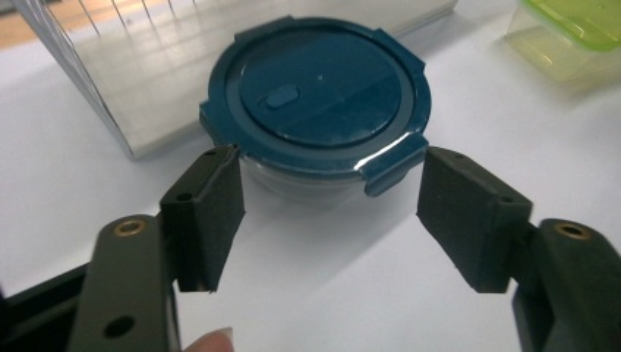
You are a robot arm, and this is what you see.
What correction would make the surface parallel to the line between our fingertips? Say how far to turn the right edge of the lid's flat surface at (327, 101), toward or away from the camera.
Turn it 2 degrees toward the camera.
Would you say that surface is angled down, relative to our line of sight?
No.
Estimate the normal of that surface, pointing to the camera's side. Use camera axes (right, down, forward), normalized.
(0.04, -0.51, -0.86)
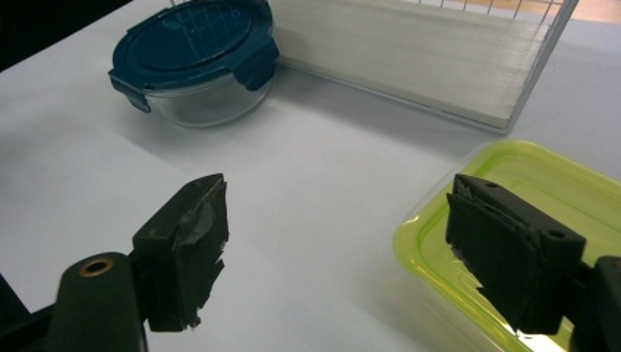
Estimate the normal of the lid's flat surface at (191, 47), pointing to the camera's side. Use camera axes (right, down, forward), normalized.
(-0.14, -0.58, -0.80)
